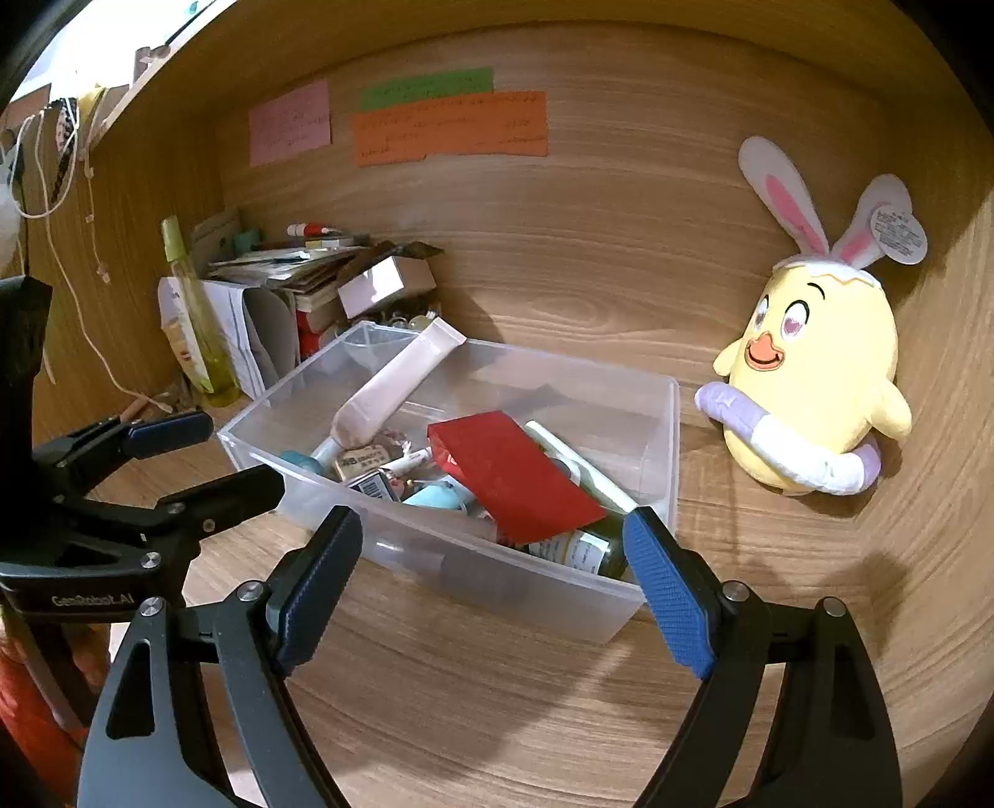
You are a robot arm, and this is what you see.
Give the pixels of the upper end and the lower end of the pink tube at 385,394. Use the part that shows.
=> 453,324 and 321,466
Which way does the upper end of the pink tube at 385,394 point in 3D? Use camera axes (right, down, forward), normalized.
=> x=0.67, y=-0.72, z=0.17
